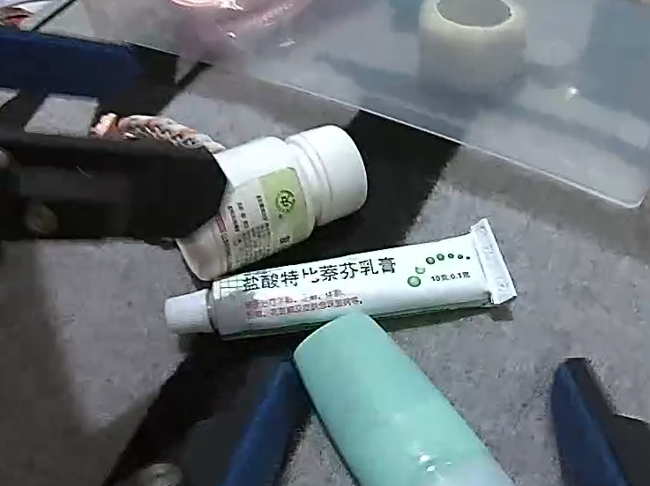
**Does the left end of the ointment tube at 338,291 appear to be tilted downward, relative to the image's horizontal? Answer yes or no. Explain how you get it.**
Ends: left 165,315; right 511,263
Result: Yes.

